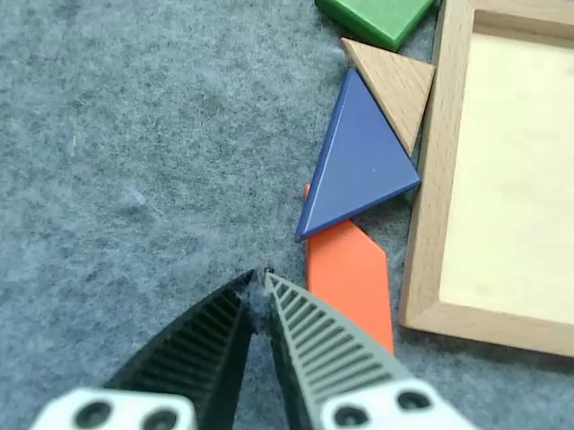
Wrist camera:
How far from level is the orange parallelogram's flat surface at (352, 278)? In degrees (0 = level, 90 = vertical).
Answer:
8°
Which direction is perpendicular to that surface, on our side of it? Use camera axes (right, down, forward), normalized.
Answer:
x=0.04, y=-0.27, z=-0.96
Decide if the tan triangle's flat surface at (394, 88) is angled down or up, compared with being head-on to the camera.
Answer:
up
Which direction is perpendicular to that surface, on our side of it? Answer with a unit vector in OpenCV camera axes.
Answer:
x=0.02, y=-0.13, z=-0.99
